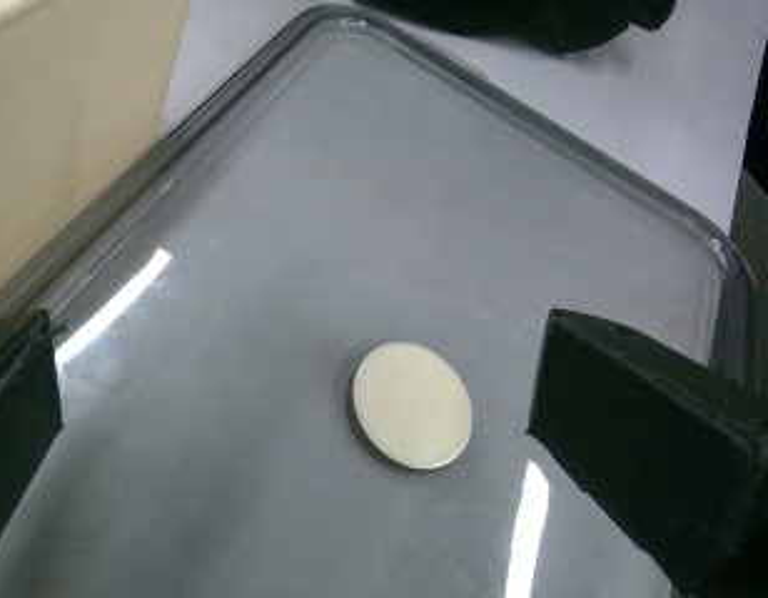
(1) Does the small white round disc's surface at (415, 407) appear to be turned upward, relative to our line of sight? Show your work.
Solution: Normal (right, down, forward): [0.45, -0.45, -0.77]
Result: Yes
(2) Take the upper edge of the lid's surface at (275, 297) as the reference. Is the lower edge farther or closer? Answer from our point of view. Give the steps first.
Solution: Normal (right, down, forward): [0.45, -0.44, -0.77]
Result: Closer
